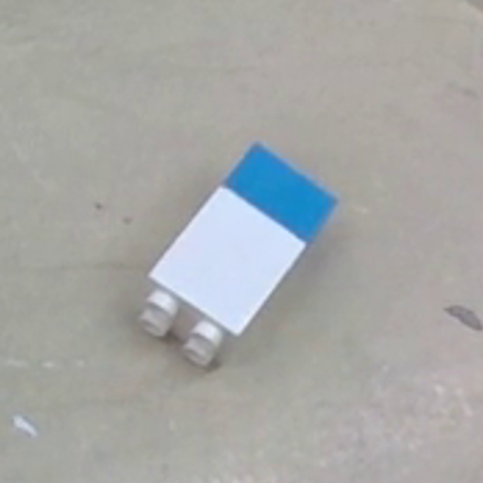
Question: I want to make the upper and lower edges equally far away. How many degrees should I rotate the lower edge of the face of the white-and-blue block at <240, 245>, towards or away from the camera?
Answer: Turn it away from the camera by 22 degrees.

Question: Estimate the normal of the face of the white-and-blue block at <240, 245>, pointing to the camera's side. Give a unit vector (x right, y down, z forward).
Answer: (0.18, -0.37, -0.91)

